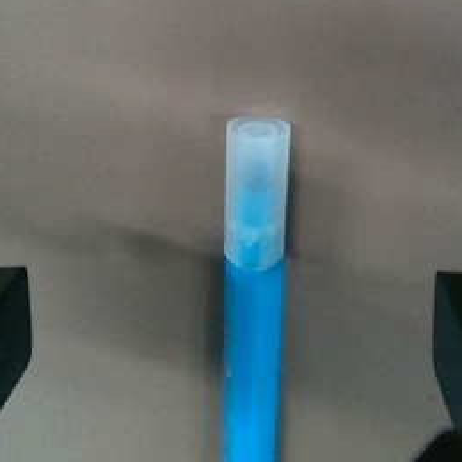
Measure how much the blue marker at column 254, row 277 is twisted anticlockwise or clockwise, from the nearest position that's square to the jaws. 2° clockwise
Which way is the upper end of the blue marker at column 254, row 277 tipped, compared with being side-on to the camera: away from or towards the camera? towards
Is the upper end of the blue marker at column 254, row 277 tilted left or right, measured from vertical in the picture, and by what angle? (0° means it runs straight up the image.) 1° right
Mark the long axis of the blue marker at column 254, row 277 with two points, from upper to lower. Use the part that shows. column 256, row 118 and column 252, row 461
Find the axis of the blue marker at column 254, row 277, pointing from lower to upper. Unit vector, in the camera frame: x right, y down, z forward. (-0.01, -0.88, -0.47)
